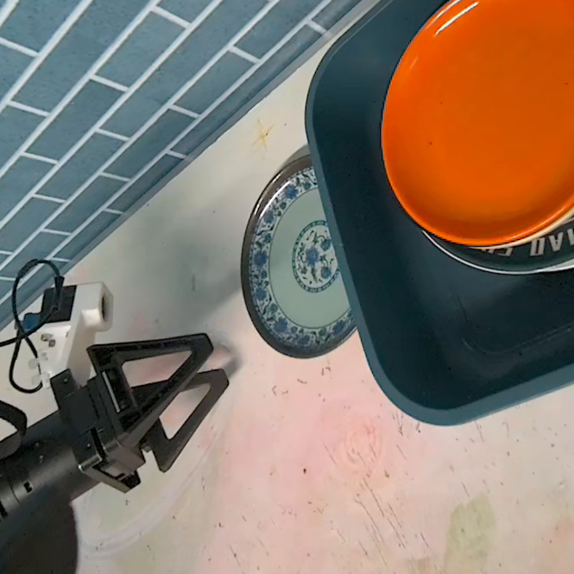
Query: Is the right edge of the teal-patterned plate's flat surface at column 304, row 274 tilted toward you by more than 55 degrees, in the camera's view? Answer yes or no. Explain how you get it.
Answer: Normal (right, down, forward): x=-0.68, y=-0.11, z=-0.72
Result: no
